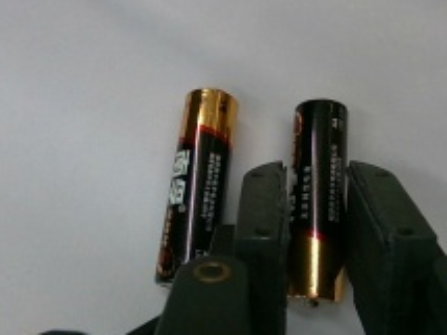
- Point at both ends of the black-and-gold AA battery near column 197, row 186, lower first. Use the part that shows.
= column 176, row 286 and column 217, row 89
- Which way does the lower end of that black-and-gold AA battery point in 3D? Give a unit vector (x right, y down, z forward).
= [-0.18, 0.94, -0.30]
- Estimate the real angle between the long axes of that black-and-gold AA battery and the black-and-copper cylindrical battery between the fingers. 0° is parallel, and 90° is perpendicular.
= 6 deg
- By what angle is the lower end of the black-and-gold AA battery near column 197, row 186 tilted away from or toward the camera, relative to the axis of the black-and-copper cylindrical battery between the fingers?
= 5 deg away
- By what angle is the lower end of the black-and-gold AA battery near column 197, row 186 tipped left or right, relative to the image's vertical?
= 12 deg left
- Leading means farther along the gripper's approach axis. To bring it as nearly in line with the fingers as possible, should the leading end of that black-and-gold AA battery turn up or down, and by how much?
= turn it 55 deg down
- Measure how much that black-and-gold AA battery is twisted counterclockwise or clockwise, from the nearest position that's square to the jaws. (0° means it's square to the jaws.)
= 10 deg clockwise
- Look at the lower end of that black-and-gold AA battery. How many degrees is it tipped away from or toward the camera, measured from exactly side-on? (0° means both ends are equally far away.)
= 15 deg toward
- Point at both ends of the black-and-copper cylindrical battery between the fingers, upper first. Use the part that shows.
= column 322, row 100 and column 313, row 302
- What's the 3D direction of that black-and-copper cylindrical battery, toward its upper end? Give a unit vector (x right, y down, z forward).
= [0.12, -0.91, 0.39]
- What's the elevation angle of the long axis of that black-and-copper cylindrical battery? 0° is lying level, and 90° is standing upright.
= 3 deg
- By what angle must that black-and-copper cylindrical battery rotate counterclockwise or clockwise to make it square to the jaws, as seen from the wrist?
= turn it 6 deg counterclockwise
